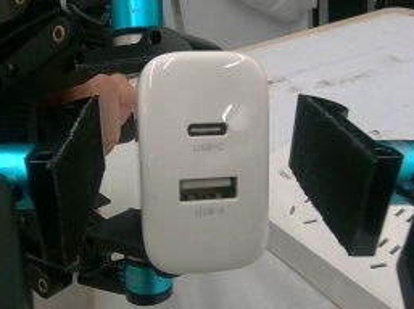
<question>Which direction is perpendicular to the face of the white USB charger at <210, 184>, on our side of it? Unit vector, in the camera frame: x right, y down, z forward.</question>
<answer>x=0.23, y=0.22, z=-0.95</answer>
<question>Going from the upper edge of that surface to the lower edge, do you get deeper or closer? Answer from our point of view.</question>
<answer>deeper</answer>
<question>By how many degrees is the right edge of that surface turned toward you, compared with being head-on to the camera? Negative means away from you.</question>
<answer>-15</answer>
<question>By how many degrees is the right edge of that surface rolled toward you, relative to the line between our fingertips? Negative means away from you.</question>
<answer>-7</answer>
